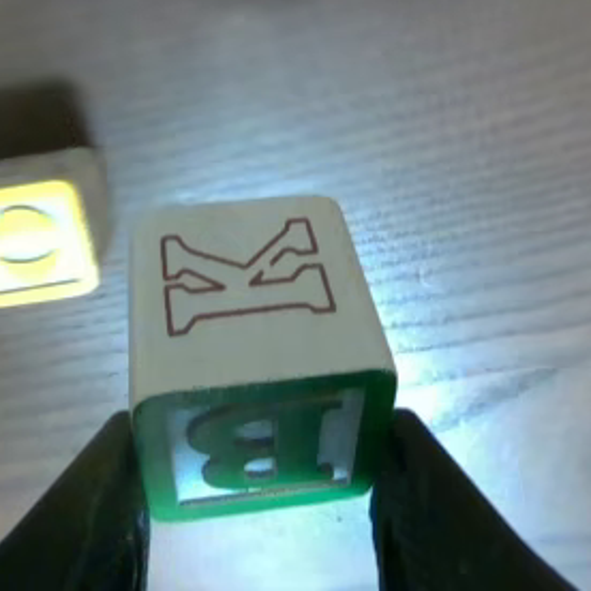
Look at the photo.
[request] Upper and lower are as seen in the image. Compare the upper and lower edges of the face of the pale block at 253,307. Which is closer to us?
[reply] Lower.
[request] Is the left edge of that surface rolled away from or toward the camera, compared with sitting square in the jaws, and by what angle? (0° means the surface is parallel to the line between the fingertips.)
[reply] Away by 2 degrees.
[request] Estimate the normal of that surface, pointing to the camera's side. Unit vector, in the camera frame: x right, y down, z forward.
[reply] (0.02, -0.64, -0.77)
